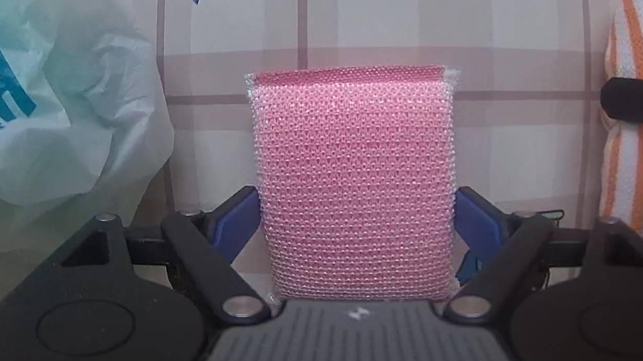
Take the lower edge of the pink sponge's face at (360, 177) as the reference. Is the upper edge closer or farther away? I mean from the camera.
closer
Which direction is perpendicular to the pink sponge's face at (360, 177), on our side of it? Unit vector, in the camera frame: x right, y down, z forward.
(-0.15, 0.20, -0.97)
